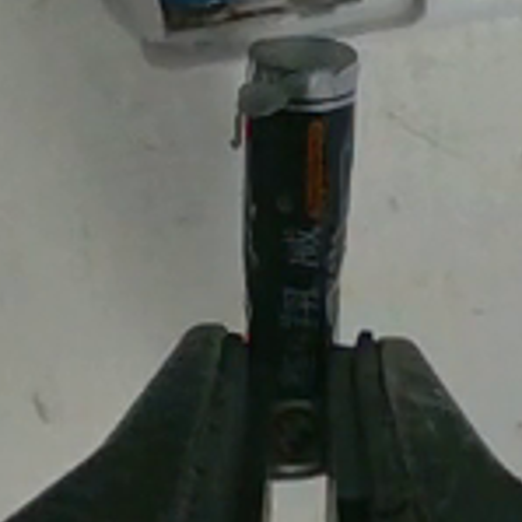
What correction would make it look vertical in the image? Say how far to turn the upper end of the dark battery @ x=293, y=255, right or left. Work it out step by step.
Ends: upper x=298, y=39; lower x=287, y=474
Result: Turn it left by 1°
